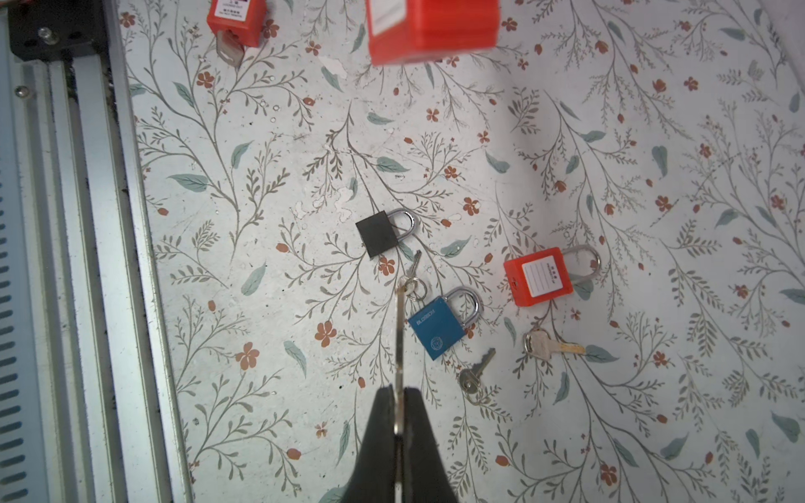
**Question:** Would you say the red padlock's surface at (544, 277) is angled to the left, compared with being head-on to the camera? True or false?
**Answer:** False

